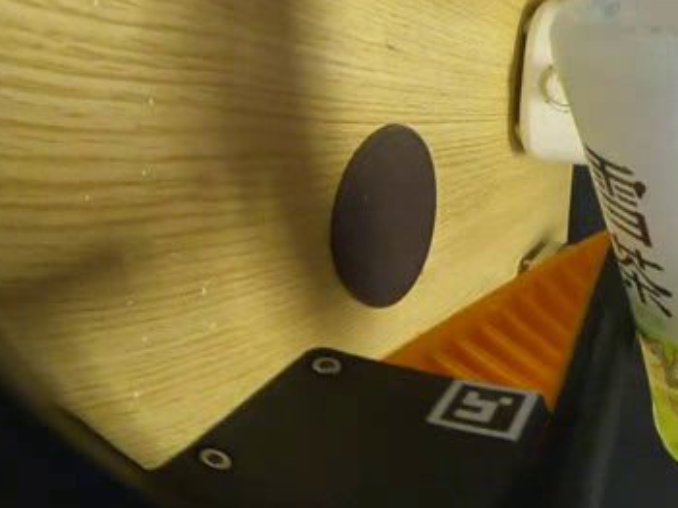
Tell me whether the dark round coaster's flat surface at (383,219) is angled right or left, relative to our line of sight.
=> right
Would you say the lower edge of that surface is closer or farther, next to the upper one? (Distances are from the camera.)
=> farther
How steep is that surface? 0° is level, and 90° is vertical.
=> 1°
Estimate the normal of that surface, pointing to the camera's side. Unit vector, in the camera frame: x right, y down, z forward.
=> [0.75, 0.28, -0.60]
